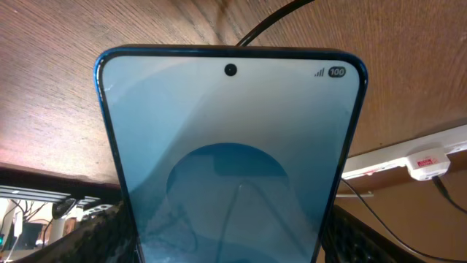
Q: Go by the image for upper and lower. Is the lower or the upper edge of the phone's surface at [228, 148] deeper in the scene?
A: lower
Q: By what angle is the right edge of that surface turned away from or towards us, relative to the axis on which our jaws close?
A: 0°
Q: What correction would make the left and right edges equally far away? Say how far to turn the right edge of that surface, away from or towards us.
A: turn it away from us by 2°
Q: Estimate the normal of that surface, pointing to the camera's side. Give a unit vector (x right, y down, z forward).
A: (-0.01, 0.39, -0.92)
